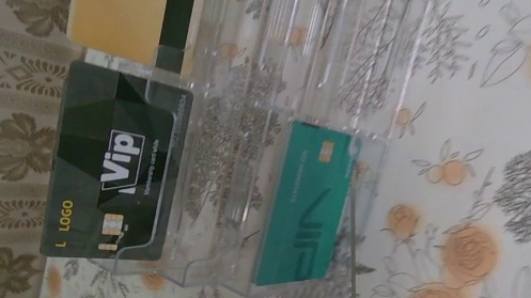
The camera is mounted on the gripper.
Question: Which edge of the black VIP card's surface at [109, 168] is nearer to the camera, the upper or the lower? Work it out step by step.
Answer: Normal (right, down, forward): [0.40, 0.17, -0.90]
Result: the upper edge

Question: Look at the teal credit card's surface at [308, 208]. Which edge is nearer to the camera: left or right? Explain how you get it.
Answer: Normal (right, down, forward): [0.58, 0.19, -0.79]
Result: the left edge

